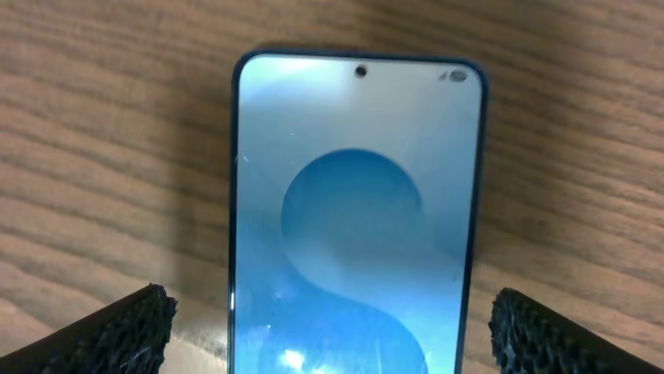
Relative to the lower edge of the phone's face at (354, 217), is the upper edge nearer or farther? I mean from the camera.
nearer
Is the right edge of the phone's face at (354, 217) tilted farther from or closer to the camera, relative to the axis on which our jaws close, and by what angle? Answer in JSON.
{"direction": "farther", "degrees": 1}
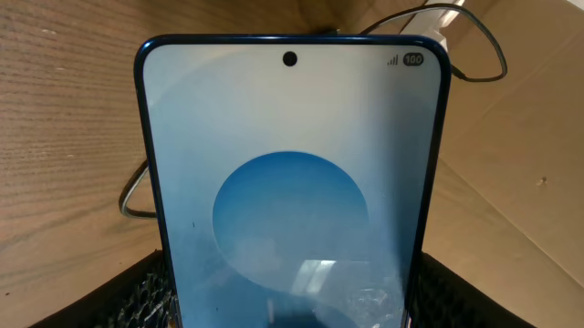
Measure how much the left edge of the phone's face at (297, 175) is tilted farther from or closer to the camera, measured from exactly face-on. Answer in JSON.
{"direction": "farther", "degrees": 1}
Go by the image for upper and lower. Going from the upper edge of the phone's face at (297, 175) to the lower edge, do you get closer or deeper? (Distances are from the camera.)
deeper
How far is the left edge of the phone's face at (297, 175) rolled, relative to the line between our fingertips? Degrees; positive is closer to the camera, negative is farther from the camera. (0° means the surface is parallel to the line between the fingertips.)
-1
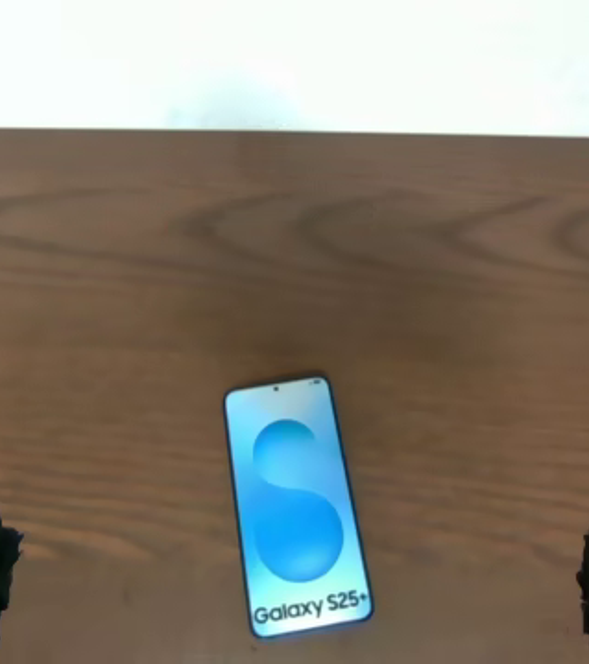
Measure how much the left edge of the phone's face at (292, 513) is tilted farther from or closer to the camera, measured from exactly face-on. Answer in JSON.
{"direction": "farther", "degrees": 2}
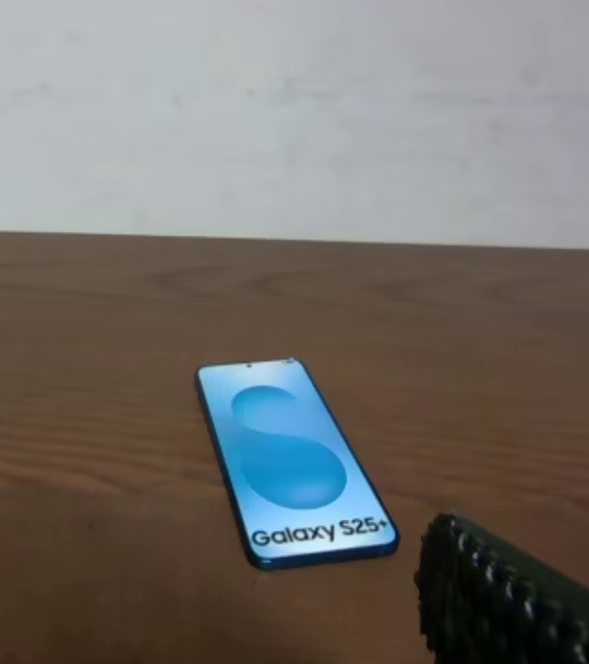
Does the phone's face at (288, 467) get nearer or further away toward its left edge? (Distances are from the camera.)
nearer
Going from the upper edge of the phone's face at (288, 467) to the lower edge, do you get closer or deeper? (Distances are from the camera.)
closer
